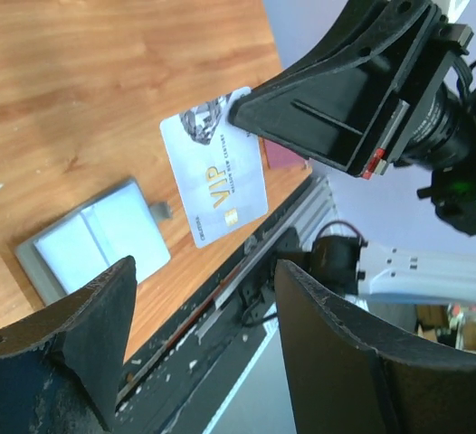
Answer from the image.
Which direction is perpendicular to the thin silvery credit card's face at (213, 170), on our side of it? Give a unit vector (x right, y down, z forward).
(0.51, 0.47, -0.72)
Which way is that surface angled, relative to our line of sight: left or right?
right
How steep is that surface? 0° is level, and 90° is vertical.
39 degrees
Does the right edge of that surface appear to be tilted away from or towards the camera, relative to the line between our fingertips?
away from the camera
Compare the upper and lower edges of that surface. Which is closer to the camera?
the upper edge
